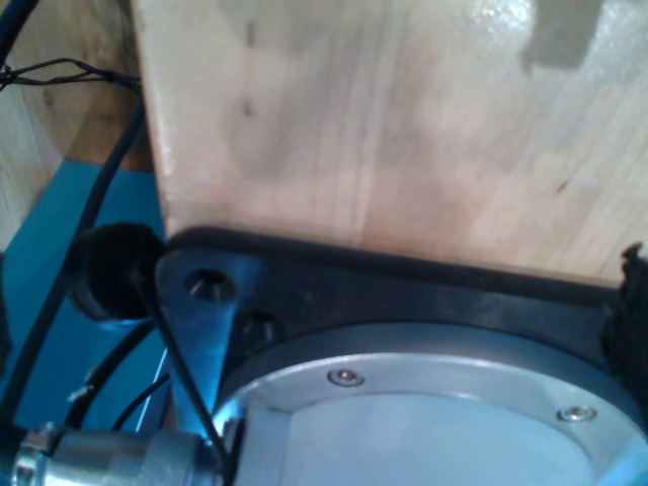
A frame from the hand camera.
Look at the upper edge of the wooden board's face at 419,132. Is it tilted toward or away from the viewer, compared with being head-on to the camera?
toward the viewer
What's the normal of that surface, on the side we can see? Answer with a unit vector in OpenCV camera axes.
x=-0.11, y=0.71, z=-0.70
